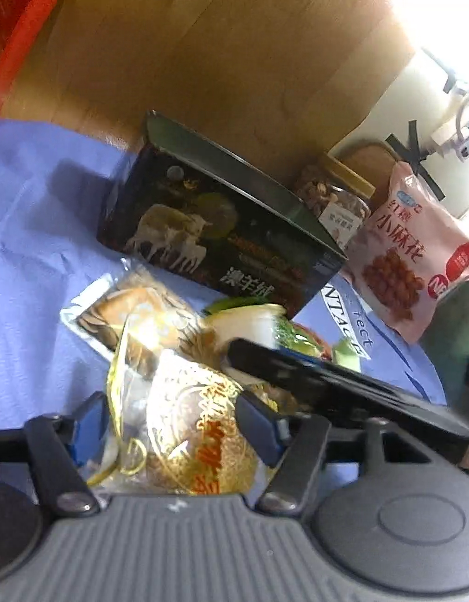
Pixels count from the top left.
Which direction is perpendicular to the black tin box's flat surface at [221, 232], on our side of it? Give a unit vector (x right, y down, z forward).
(0.25, 0.67, -0.70)
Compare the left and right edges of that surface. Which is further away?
right
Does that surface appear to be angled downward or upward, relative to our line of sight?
down
